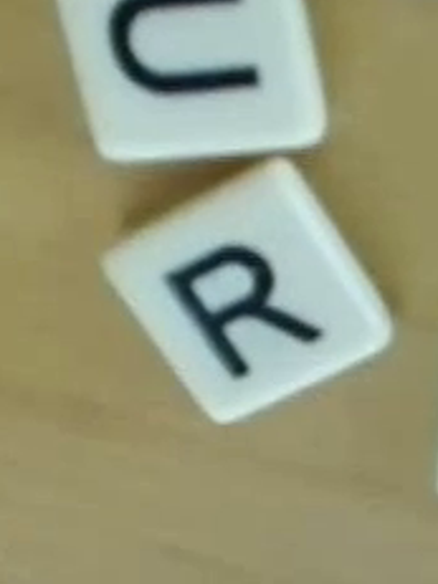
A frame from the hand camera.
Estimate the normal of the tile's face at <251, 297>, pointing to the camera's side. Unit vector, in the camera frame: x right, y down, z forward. (-0.25, 0.41, -0.88)
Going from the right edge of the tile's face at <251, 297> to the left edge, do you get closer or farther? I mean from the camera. Farther
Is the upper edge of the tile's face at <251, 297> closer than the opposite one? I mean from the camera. Yep
